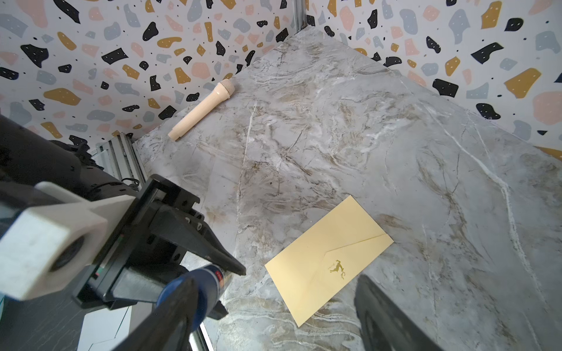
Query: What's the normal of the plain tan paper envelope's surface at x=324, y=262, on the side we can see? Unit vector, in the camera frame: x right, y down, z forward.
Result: x=-0.16, y=-0.46, z=-0.87
